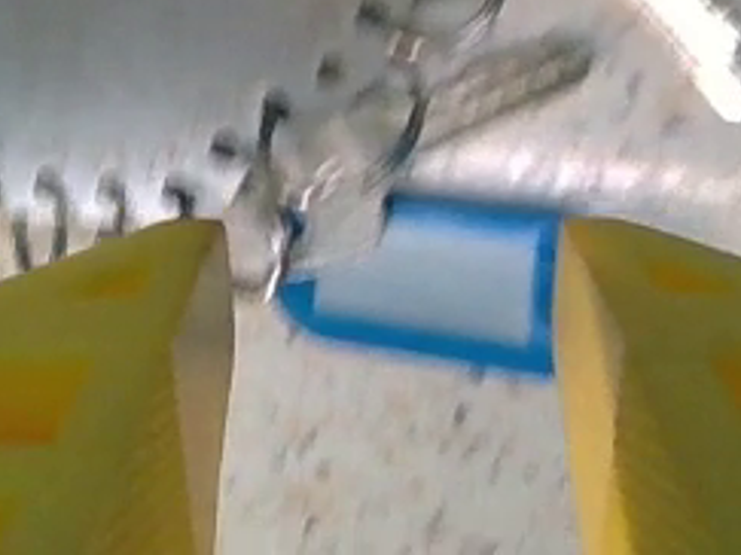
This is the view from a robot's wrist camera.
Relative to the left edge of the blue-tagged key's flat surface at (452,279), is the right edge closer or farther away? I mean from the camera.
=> closer
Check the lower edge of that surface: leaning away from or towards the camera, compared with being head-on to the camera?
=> away
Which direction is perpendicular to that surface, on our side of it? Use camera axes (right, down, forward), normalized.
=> x=-0.24, y=0.45, z=-0.86
